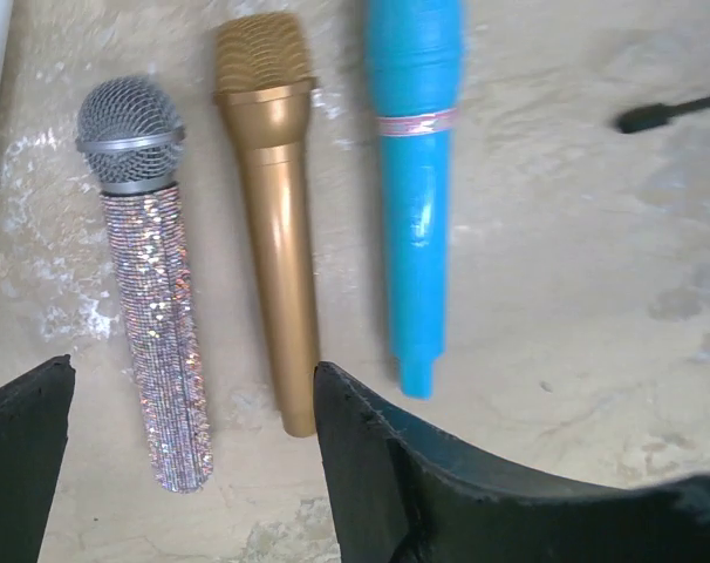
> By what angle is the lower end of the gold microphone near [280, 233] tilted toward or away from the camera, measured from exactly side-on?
26 deg away
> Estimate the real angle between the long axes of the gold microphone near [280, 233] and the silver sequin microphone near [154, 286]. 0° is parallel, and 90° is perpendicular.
5 deg
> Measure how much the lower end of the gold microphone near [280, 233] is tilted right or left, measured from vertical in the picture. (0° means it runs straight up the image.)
6 deg right
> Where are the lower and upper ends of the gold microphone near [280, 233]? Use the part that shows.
[300, 437] and [256, 15]
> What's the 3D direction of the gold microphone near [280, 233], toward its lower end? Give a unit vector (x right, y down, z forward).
[0.03, 0.88, 0.48]
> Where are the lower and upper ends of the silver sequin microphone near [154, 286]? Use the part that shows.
[188, 493] and [120, 76]
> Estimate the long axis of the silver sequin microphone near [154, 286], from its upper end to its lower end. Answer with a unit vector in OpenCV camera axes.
[-0.01, 0.91, 0.41]
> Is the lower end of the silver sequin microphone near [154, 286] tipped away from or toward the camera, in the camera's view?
Away
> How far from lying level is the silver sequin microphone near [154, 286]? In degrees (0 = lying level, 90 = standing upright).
3 deg
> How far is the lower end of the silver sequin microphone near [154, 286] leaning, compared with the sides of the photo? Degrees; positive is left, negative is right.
-9
